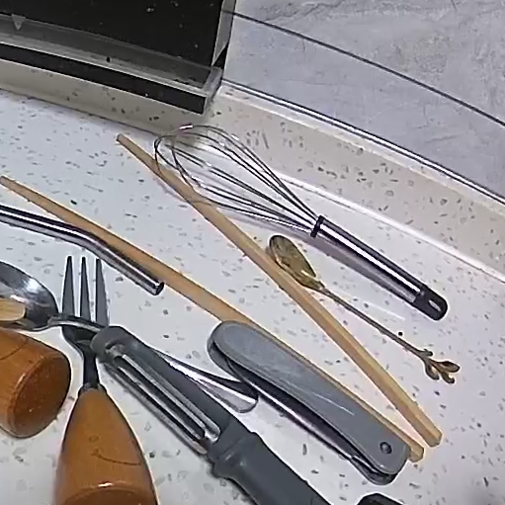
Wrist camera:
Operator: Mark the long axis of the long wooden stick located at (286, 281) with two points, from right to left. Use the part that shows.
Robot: (438, 443) and (117, 136)
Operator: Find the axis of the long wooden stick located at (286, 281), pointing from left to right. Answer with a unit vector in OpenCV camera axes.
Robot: (0.67, 0.58, -0.47)
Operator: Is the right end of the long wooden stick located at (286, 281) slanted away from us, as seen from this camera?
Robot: nope
